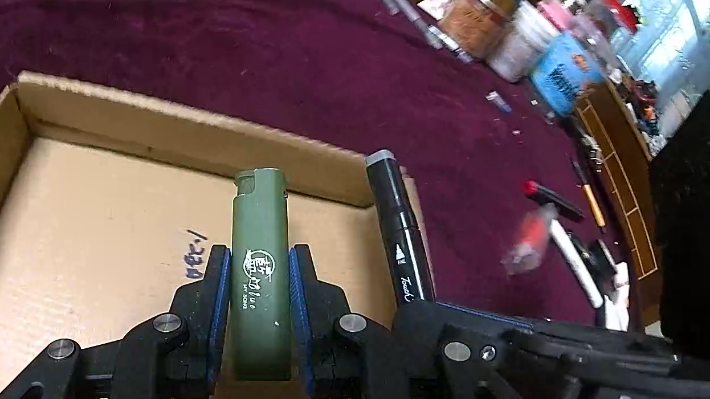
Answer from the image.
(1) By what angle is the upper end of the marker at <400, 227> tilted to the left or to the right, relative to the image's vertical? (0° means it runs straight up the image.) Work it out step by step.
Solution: Ends: upper <378, 151>; lower <417, 305>
Result: Left by 14 degrees.
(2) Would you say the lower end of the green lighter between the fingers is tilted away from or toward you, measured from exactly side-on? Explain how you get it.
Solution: Ends: lower <261, 381>; upper <259, 168>
Axis, upper to lower (right, down, forward): [0.14, 0.90, -0.41]
Result: Toward.
